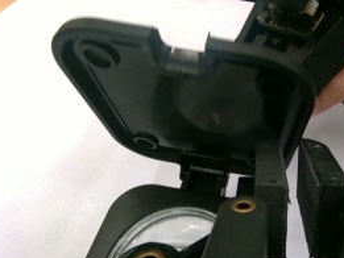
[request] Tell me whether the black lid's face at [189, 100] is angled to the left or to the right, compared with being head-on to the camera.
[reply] Left
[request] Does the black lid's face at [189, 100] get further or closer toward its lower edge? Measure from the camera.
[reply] Further
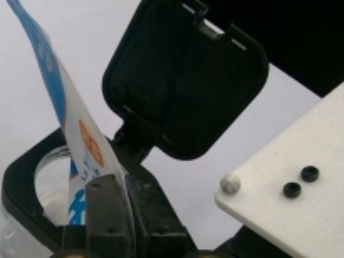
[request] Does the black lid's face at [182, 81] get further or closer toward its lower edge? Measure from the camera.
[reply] Further
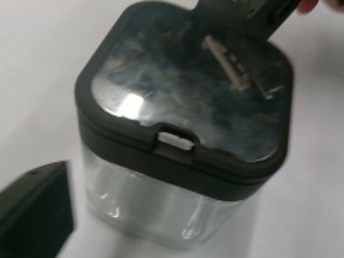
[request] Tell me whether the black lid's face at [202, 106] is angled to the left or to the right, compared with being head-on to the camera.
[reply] Right
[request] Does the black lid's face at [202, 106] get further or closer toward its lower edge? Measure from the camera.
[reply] Closer
